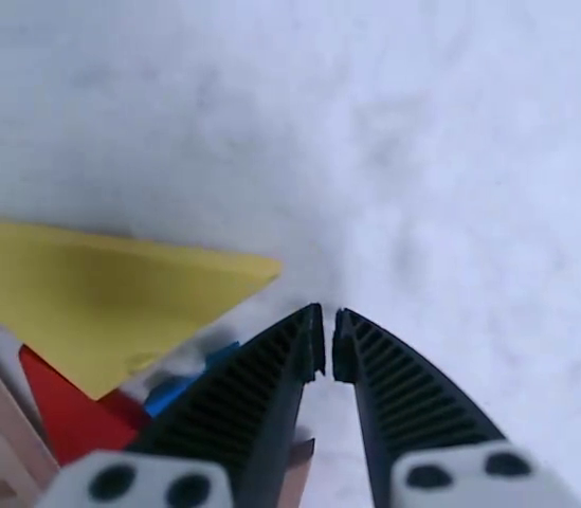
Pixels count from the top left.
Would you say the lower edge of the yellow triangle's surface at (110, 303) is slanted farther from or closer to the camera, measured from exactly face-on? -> Farther
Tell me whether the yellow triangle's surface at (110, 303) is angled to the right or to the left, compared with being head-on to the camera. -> Left
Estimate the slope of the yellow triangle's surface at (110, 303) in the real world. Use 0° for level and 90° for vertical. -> 1°
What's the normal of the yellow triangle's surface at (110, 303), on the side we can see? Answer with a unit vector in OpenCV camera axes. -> [-0.12, 0.38, -0.92]
